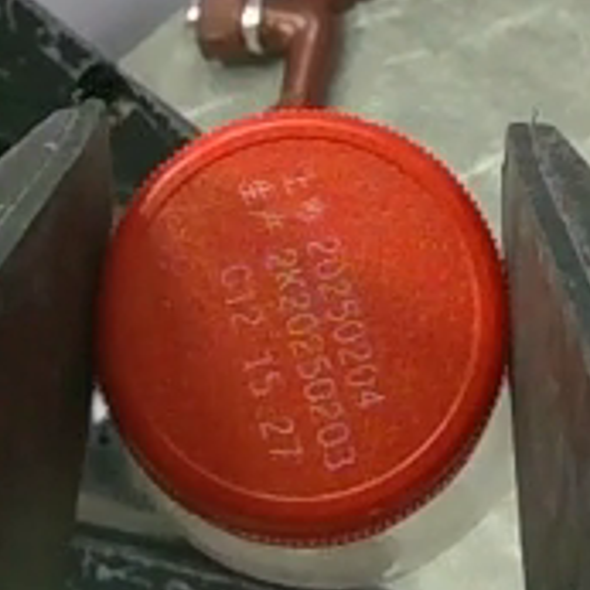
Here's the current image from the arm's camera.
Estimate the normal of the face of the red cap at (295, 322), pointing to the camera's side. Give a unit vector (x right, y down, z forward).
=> x=-0.06, y=-0.15, z=-0.99
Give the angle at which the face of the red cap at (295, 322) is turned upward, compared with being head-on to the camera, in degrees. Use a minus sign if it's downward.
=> 8
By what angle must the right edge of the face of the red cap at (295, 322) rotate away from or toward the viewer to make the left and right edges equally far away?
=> Turn it 3 degrees away from the viewer.
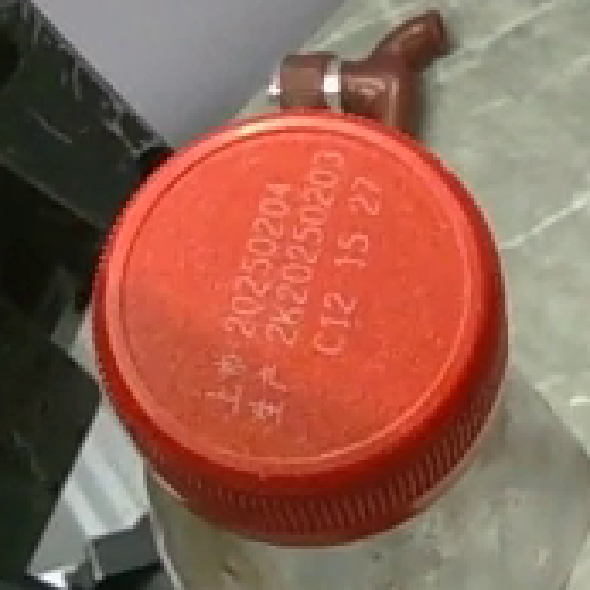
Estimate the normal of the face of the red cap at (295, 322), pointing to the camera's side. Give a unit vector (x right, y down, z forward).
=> x=-0.19, y=-0.34, z=-0.92
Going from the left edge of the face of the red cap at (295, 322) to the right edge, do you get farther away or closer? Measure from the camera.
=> Closer.
